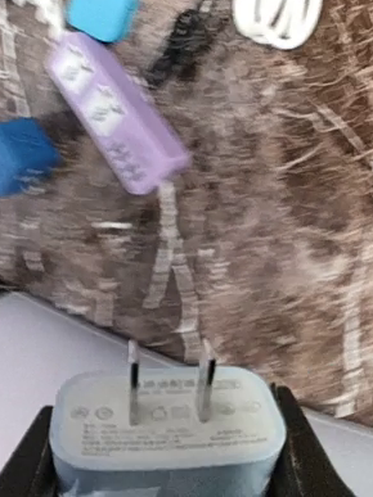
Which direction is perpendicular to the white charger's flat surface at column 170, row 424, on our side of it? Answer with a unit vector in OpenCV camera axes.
x=0.07, y=-0.82, z=-0.57
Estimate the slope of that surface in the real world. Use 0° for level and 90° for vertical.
82°
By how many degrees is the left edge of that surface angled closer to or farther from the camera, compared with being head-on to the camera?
Closer to the camera by 4°
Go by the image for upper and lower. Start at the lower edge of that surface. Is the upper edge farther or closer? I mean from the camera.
Farther
